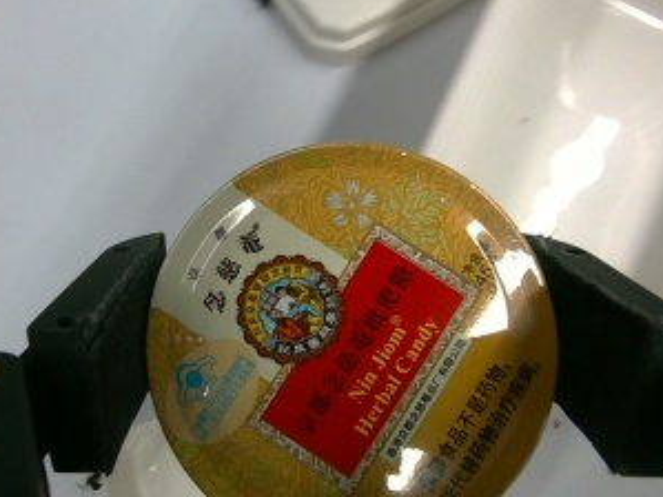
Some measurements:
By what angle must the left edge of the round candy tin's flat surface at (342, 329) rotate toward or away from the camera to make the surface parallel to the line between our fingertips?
Turn it toward the camera by 3°
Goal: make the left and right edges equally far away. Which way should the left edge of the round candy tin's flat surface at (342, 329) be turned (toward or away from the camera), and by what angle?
Turn it away from the camera by 2°
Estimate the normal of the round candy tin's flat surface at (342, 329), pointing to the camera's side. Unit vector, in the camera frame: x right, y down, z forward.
x=0.01, y=-0.01, z=-1.00
